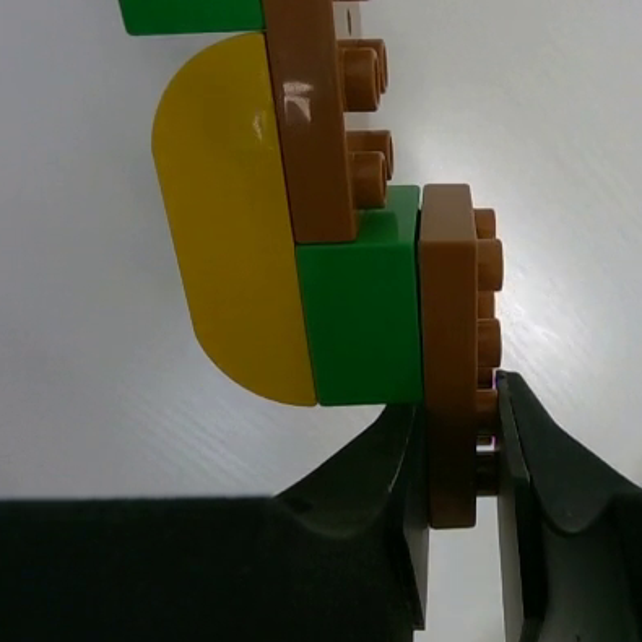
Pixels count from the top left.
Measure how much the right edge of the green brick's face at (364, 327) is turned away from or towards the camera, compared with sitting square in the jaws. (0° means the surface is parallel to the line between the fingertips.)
2° away

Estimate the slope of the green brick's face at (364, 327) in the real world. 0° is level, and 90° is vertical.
15°

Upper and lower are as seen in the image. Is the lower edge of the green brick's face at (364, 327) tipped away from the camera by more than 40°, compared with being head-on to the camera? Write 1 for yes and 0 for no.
0

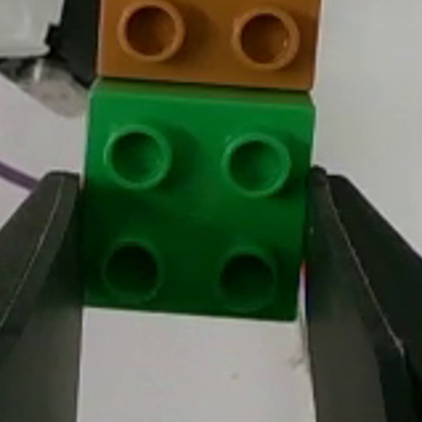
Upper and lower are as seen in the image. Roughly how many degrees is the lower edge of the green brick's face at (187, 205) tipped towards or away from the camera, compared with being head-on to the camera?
13° away

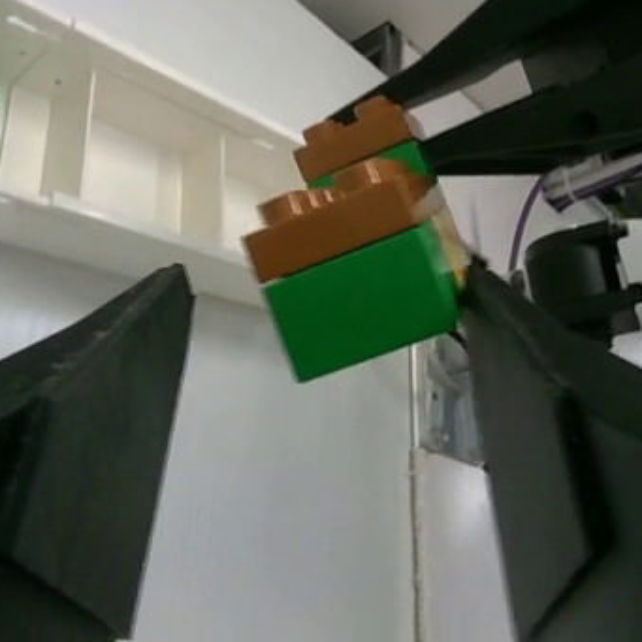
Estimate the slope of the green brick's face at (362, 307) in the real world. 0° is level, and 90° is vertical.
68°

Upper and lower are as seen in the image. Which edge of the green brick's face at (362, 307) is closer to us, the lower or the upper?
upper

